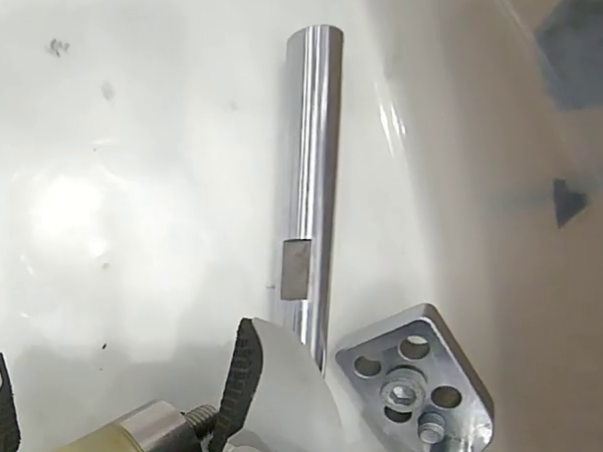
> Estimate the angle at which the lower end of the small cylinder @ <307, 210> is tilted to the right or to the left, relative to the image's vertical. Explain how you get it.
Ends: lower <302, 367>; upper <309, 26>
Result: left by 1°
